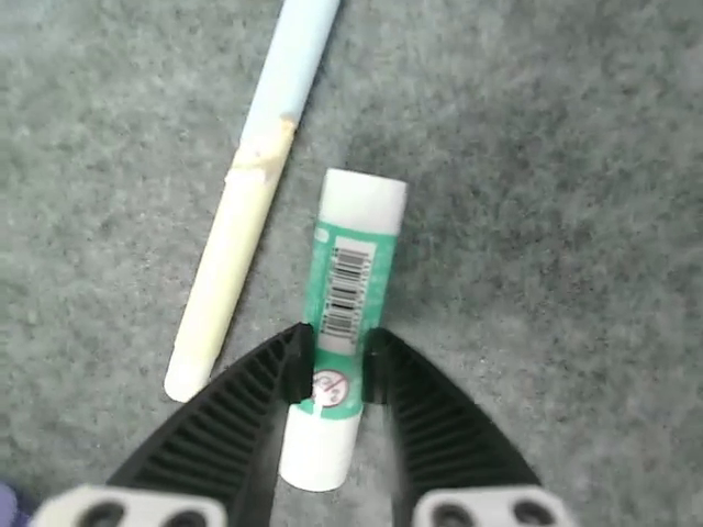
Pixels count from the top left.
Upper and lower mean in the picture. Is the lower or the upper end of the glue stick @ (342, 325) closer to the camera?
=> upper
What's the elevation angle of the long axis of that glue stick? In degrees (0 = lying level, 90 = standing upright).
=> 7°
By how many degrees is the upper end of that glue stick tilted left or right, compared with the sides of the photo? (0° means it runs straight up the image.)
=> right by 8°
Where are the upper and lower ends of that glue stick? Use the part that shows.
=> (364, 173) and (317, 492)
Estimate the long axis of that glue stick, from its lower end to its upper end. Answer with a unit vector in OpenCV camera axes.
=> [0.14, -0.95, -0.28]
